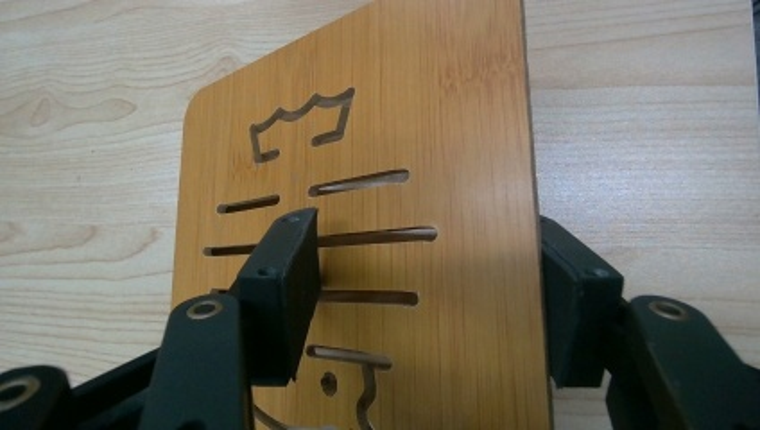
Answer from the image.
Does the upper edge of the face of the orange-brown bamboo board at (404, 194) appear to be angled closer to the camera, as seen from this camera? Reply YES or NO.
NO
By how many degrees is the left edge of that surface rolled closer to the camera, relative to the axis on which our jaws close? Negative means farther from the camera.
-29
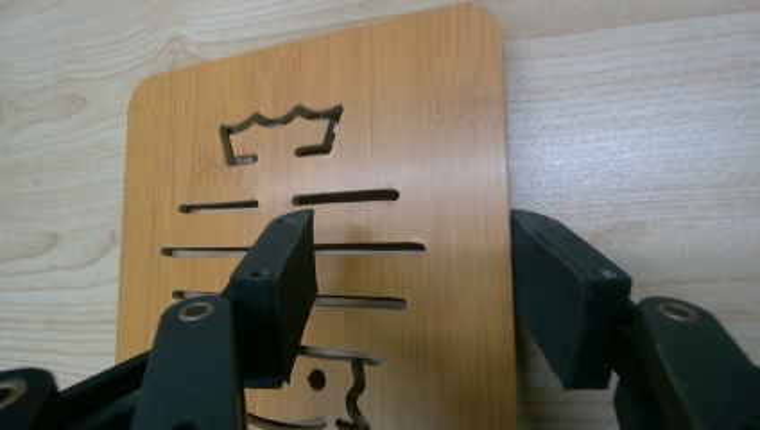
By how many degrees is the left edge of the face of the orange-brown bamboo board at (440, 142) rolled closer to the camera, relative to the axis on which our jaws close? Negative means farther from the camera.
-20
